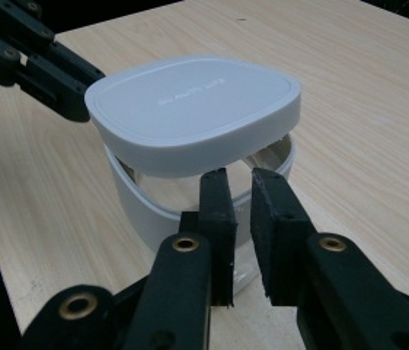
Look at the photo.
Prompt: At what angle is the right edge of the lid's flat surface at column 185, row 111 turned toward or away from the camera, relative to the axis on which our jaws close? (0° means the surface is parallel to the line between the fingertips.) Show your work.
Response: Normal (right, down, forward): (-0.06, -0.74, -0.67)
Line between the fingertips: (1.00, 0.01, -0.02)
Result: Toward by 3 degrees

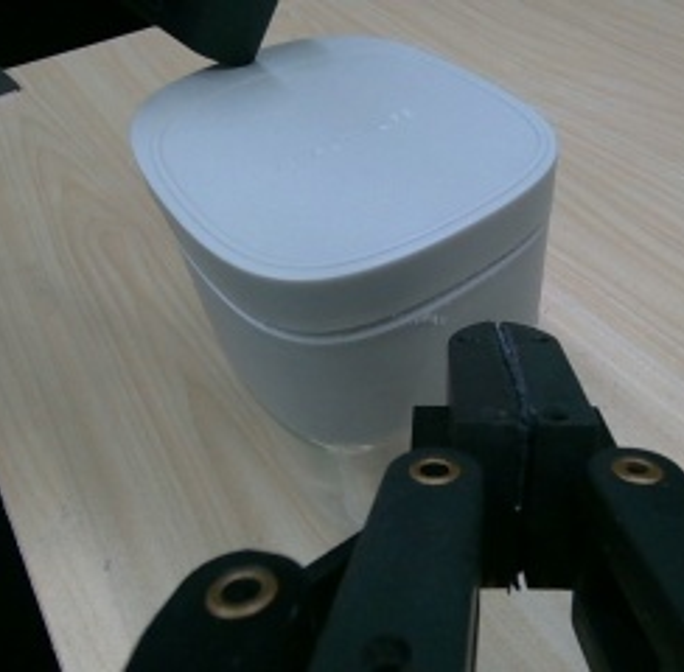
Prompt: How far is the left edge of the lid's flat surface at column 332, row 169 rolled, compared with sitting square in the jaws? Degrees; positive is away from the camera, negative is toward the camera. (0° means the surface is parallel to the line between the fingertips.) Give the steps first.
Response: Normal (right, down, forward): (-0.13, -0.63, -0.76)
Line between the fingertips: (0.99, 0.01, -0.16)
Result: 0

